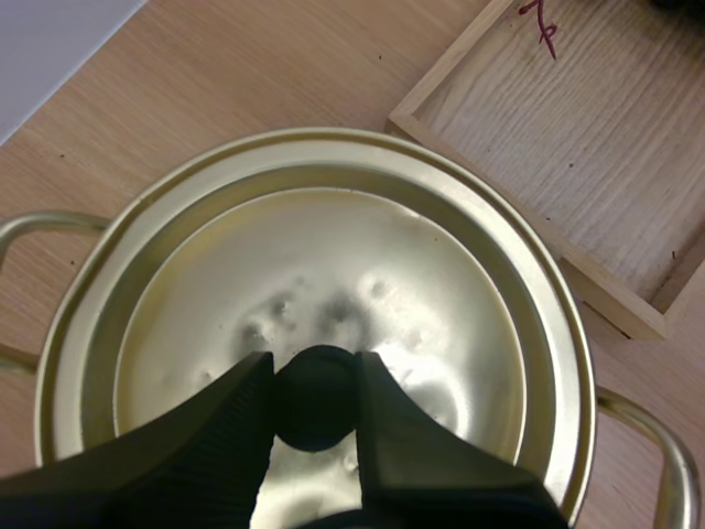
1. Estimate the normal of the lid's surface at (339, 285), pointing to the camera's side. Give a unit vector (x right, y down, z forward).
[-0.02, -0.08, -1.00]
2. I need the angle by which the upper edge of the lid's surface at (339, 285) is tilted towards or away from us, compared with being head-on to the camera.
2° away
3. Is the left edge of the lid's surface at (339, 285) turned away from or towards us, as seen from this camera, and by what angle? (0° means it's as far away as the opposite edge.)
3° away
